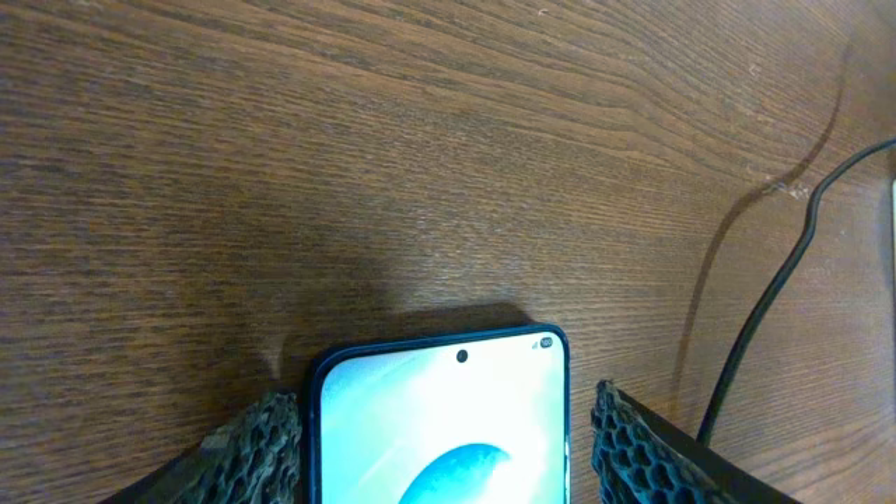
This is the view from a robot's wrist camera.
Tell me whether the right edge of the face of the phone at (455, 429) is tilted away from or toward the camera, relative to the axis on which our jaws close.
away
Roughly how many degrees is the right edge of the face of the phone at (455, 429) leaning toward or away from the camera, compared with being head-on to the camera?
34 degrees away
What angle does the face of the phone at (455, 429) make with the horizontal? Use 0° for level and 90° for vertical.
2 degrees
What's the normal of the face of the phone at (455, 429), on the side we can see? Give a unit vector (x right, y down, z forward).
[0.53, -0.04, -0.85]
